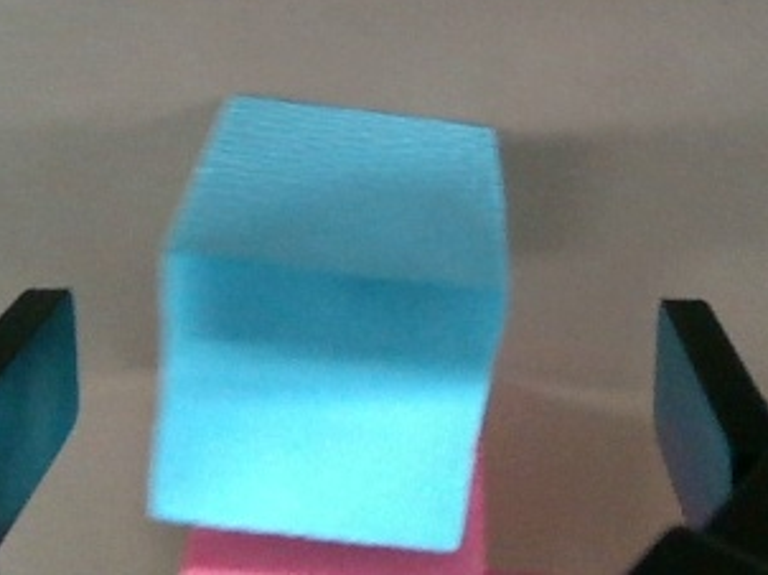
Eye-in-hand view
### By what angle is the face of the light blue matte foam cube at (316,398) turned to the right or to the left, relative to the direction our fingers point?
left by 2 deg

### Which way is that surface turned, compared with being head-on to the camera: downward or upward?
down

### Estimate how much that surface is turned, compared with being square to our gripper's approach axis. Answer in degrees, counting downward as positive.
11

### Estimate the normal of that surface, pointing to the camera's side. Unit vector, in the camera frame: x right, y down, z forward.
x=-0.08, y=0.56, z=-0.83

